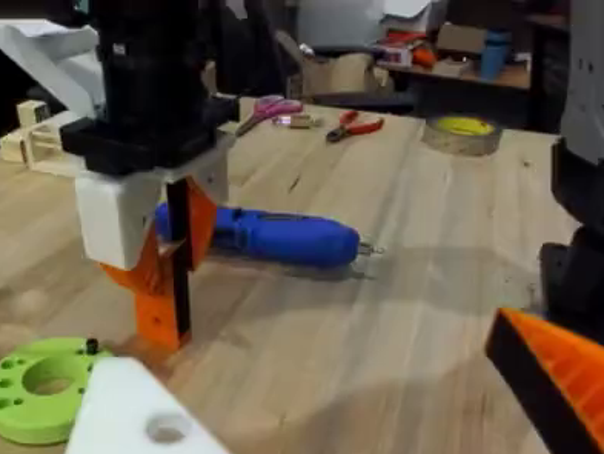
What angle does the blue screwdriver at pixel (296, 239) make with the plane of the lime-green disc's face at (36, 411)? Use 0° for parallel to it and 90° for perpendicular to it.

2 degrees.

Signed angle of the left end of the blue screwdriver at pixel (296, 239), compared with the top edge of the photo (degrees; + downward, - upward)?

-7

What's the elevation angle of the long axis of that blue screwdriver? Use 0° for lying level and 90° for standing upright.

2 degrees.

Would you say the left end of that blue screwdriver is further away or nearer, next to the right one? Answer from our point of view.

Further away.

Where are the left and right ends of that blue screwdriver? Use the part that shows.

(213, 229) and (382, 250)

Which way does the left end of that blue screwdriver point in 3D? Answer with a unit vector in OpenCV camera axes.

(-0.98, -0.12, 0.15)

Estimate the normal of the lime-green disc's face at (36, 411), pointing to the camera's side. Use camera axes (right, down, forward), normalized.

(0.07, -0.88, -0.47)

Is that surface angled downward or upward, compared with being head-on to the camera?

Upward.

